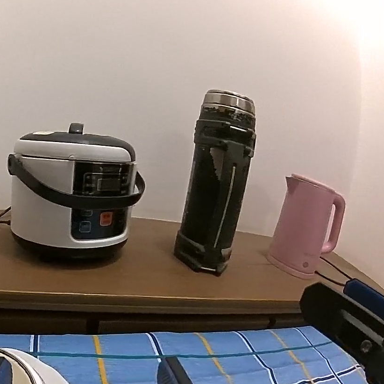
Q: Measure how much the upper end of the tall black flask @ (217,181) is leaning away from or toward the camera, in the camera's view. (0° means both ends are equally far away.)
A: toward by 2 deg
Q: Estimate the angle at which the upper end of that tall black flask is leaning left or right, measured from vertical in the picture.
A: right by 10 deg
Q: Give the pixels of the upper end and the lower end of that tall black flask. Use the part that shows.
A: (228,90) and (197,272)
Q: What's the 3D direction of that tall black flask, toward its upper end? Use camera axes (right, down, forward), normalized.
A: (0.19, -0.98, -0.09)
